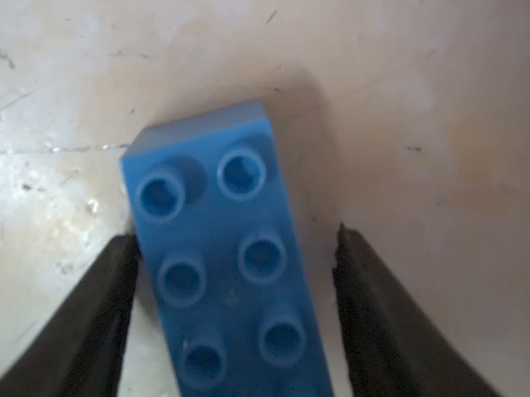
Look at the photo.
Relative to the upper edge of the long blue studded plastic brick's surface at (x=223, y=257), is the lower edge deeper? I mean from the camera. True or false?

true

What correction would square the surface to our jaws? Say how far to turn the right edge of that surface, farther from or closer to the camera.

turn it 2° closer to the camera

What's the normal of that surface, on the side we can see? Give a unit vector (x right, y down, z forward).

[0.11, 0.34, -0.93]

